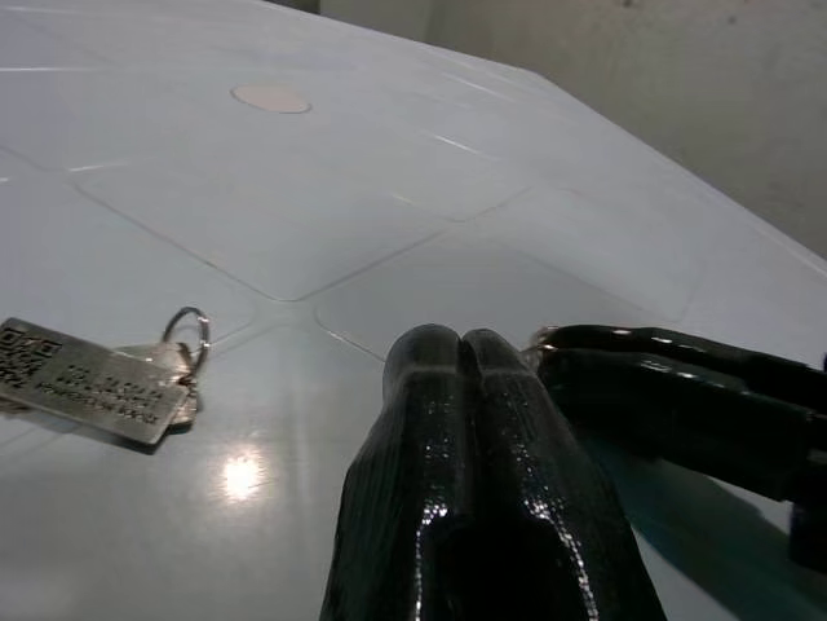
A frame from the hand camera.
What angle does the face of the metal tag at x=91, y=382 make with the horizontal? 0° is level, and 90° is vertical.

7 degrees

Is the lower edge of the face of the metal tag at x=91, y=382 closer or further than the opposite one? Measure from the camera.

closer

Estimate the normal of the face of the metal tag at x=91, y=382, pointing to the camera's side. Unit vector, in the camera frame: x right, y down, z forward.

(0.28, -0.71, -0.65)

